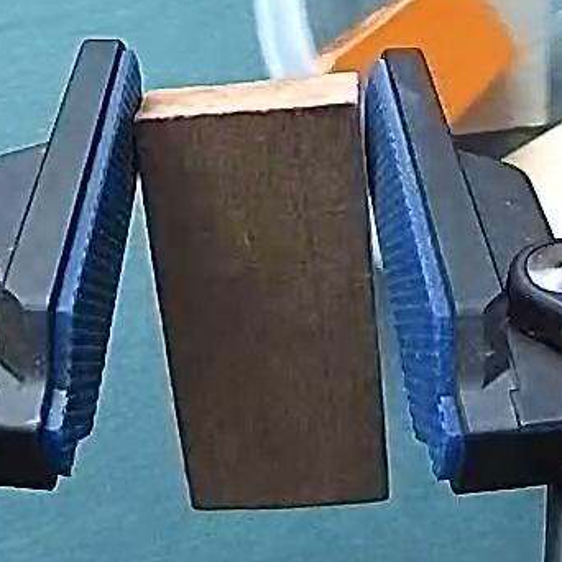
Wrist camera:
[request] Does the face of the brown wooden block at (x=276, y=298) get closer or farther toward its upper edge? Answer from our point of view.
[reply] Closer
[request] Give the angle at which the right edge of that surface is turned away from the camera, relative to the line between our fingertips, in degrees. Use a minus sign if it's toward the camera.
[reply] -6
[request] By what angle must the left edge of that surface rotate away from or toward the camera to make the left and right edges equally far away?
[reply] Turn it 4° toward the camera
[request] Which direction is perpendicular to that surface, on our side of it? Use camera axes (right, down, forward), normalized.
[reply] [-0.06, 0.33, -0.94]
